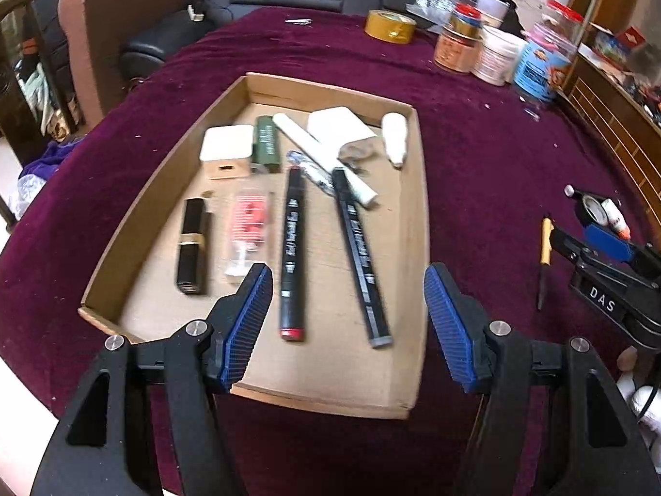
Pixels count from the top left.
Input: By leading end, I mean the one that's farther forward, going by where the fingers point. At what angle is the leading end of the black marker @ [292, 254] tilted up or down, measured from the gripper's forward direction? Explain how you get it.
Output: Ends: upper [297, 166]; lower [291, 341]
Axis, lower to upper (right, down, forward): [-0.04, -0.87, 0.49]
Fingers: [0.04, -0.43, 0.90]
Result: 35° up
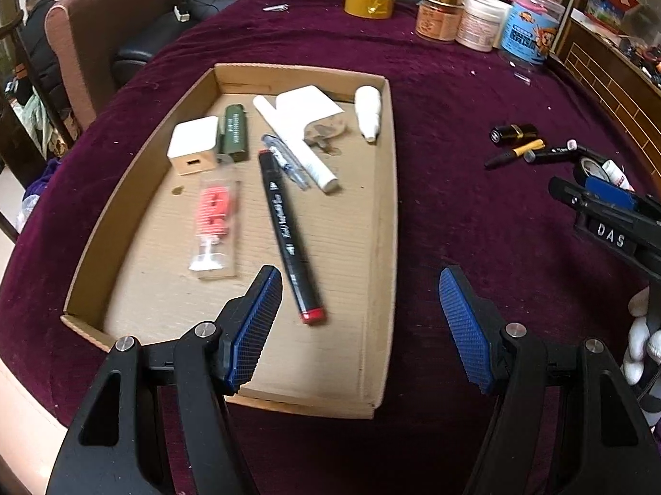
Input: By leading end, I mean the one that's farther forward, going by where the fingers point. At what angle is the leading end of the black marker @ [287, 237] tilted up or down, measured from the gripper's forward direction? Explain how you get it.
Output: Ends: upper [265, 149]; lower [315, 323]
Axis, lower to upper (right, down, forward): [-0.31, -0.85, 0.42]
Fingers: [0.08, -0.43, 0.90]
Result: 40° up
